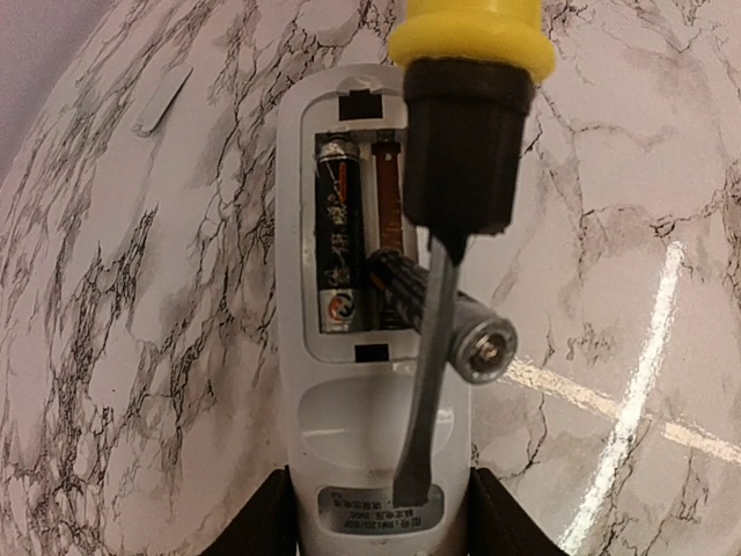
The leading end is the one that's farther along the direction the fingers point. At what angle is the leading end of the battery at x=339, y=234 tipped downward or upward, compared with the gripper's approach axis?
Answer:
upward by 62°
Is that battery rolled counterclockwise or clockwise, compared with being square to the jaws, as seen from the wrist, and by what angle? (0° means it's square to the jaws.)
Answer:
counterclockwise by 3°
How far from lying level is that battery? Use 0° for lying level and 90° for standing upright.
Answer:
9°
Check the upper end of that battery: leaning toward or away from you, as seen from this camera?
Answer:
away from me
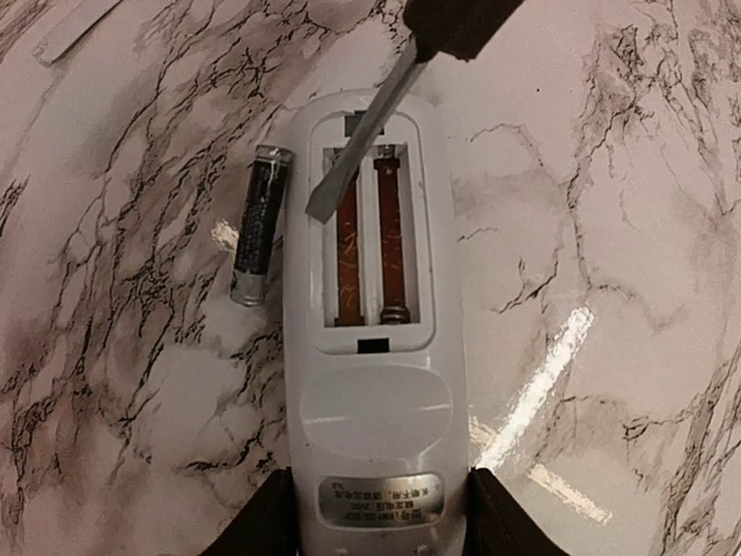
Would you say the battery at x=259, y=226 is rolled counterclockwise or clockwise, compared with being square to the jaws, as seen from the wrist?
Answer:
clockwise
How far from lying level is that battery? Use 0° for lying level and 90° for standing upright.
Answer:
22°
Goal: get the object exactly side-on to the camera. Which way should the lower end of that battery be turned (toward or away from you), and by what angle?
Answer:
turn it toward me by 9°
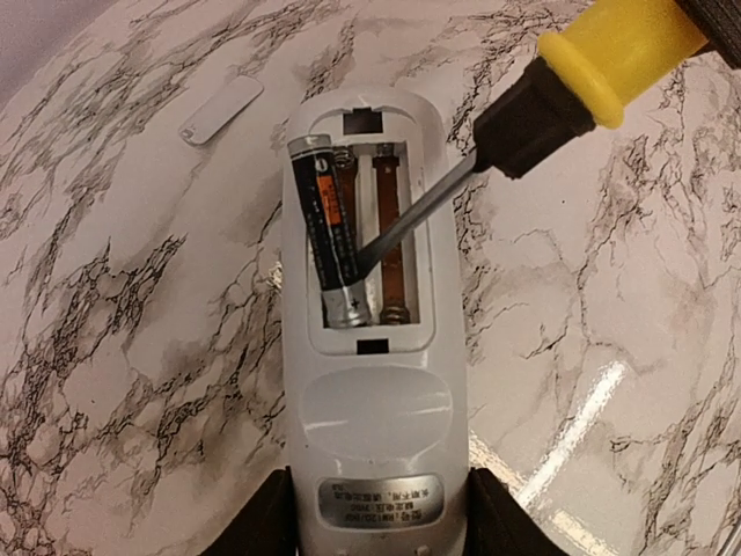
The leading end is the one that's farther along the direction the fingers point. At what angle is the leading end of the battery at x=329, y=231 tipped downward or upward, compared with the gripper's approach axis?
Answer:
upward by 65°
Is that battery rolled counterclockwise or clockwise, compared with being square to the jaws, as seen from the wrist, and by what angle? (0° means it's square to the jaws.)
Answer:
counterclockwise by 14°
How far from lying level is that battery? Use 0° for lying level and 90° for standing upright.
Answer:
13°
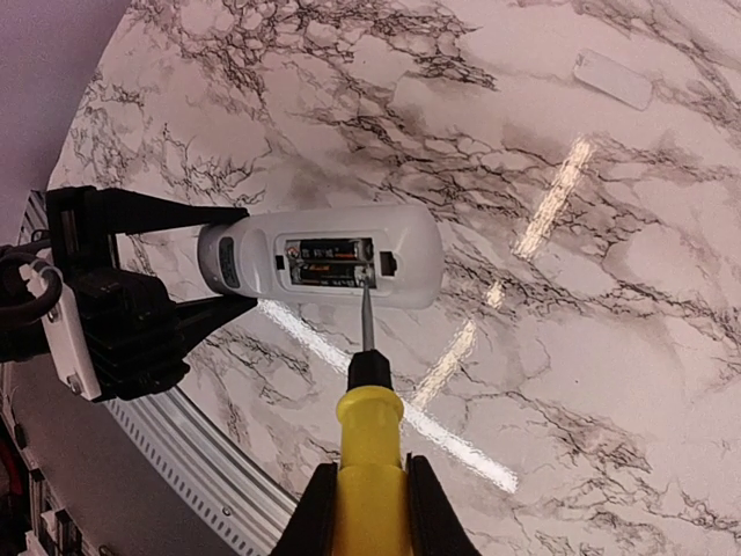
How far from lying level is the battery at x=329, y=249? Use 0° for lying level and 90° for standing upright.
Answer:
6°
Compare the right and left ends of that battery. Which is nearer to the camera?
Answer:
the right end
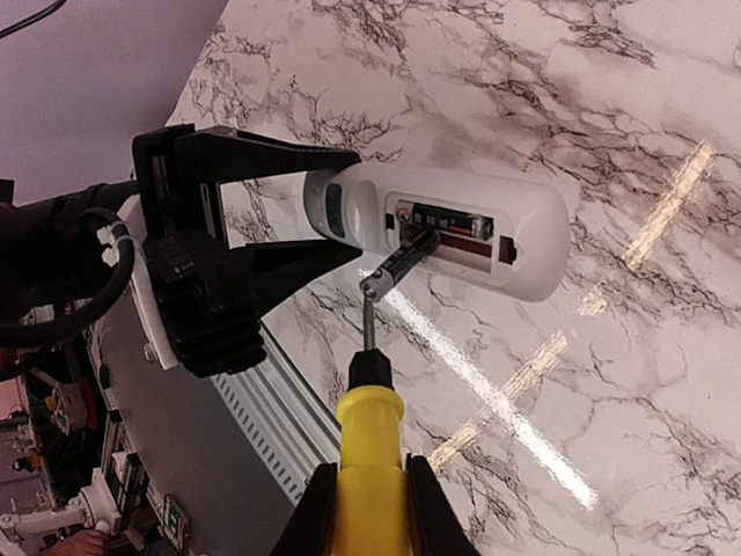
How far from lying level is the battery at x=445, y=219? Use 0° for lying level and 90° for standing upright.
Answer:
7°
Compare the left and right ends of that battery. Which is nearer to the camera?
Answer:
the right end
